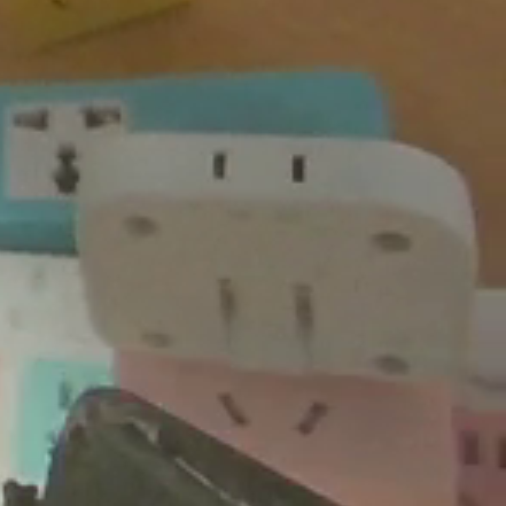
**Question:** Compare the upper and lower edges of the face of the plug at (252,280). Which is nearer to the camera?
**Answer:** the upper edge

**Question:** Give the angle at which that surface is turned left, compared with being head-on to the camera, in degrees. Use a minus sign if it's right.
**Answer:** 5

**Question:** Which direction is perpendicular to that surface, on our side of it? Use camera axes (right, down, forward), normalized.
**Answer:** [-0.05, 0.77, -0.64]

